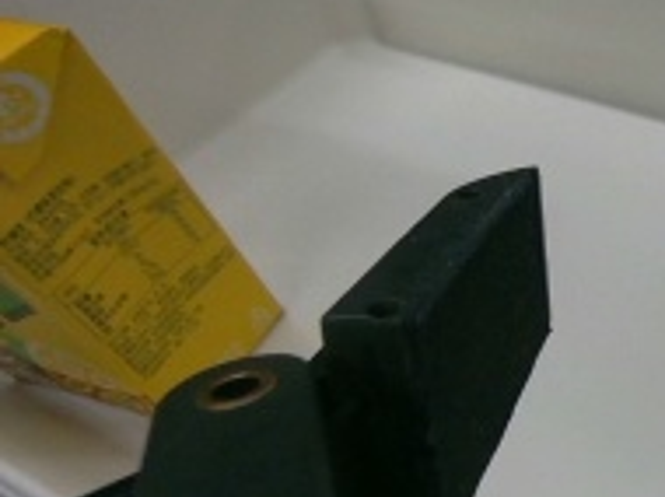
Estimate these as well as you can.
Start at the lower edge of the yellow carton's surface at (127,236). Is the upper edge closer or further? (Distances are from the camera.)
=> Closer
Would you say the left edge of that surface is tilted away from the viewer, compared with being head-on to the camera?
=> Nope
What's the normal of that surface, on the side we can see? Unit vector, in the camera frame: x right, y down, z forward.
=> x=0.76, y=0.20, z=-0.62
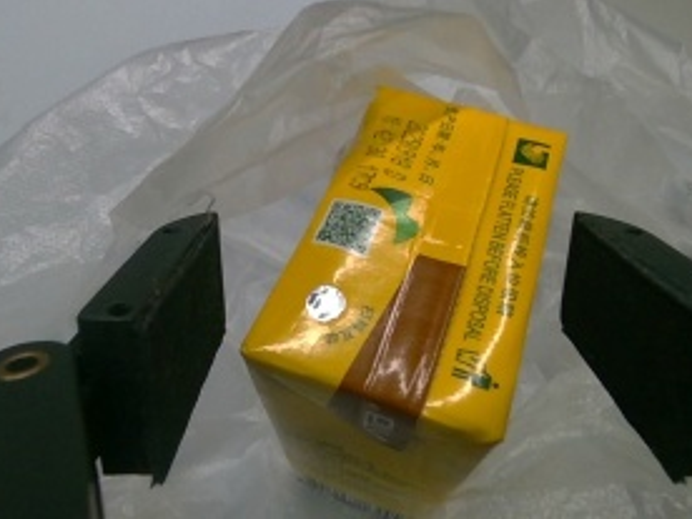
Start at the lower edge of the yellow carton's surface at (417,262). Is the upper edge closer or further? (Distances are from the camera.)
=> Further
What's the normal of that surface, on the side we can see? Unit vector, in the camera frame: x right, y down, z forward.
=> x=0.01, y=-0.50, z=-0.86
